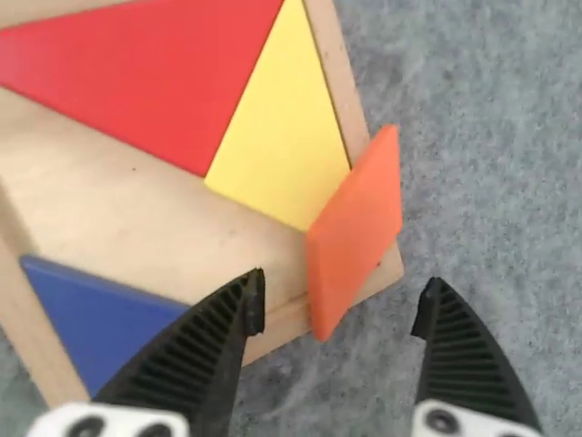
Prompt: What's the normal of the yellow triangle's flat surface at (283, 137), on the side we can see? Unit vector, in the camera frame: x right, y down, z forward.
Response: [0.45, 0.15, -0.88]

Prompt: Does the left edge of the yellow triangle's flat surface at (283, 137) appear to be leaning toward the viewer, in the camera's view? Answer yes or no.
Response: yes

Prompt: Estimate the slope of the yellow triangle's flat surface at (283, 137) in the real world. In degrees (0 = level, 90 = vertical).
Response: 2°

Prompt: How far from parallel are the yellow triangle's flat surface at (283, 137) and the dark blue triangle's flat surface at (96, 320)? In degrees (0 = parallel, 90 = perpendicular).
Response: 2°

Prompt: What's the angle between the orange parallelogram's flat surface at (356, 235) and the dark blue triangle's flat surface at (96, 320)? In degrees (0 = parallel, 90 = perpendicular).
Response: 9°

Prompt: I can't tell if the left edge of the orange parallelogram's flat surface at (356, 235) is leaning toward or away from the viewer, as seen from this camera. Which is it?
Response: toward

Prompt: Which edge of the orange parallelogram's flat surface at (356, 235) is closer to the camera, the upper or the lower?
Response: upper

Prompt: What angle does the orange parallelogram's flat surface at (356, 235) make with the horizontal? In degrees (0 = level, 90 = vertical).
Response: 9°

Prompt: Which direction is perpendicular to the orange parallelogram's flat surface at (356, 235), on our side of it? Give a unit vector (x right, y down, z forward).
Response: [0.56, 0.18, -0.81]

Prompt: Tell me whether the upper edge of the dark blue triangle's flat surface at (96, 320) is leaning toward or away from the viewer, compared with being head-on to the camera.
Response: toward

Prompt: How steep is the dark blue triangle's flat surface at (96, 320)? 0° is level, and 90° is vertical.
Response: 2°

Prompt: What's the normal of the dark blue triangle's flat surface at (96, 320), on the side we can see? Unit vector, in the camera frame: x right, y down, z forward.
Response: [0.44, 0.11, -0.89]

